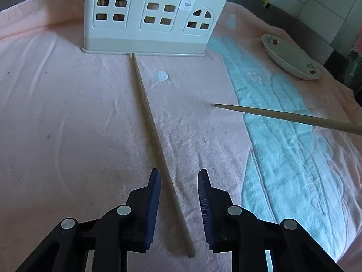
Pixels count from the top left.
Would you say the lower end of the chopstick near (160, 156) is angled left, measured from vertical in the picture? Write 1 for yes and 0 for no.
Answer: 0
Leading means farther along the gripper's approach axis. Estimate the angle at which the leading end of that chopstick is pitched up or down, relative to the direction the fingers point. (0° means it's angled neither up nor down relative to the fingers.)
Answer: up by 42 degrees
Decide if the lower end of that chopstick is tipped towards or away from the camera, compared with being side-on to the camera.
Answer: towards
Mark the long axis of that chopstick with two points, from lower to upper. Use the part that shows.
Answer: (194, 257) and (132, 53)
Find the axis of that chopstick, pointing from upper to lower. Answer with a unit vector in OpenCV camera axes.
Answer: [0.32, 0.82, -0.47]
